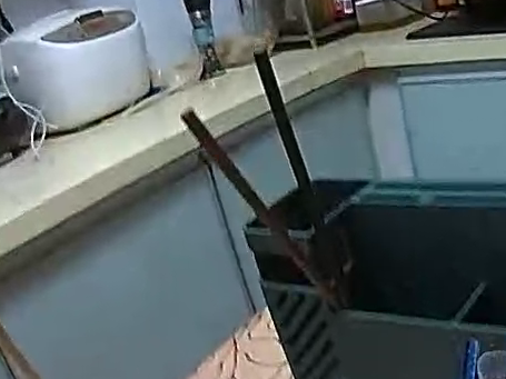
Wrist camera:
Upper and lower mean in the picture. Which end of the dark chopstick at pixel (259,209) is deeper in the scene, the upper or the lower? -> the lower end
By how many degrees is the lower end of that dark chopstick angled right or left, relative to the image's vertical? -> right by 38 deg
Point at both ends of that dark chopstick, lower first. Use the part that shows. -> (338,306) and (185,109)
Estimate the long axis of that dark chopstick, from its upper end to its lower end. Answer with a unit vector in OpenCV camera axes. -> x=0.56, y=0.71, z=0.43
